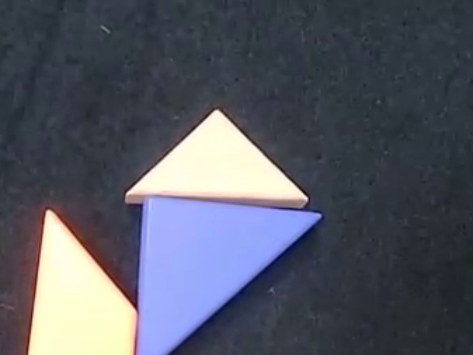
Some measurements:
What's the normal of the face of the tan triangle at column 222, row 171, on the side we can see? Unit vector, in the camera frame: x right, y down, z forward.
[0.16, -0.34, -0.93]

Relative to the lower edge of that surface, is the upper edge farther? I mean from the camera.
Yes.

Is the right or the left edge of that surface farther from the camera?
Right.

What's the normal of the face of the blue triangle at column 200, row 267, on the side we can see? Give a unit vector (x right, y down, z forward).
[0.20, -0.37, -0.91]

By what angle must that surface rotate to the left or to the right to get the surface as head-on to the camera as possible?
Turn it left by 9°.

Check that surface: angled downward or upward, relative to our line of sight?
Up.

